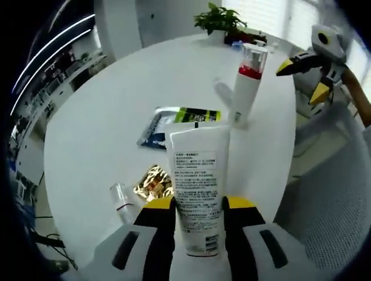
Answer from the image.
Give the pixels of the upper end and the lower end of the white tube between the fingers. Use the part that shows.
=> column 197, row 122 and column 202, row 256
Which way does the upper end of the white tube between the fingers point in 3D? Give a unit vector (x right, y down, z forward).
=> x=-0.05, y=-1.00, z=-0.08
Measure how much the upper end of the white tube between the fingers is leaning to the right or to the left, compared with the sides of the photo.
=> left by 2 degrees
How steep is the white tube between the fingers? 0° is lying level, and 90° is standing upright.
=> 39 degrees
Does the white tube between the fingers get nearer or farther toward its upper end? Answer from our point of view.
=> nearer
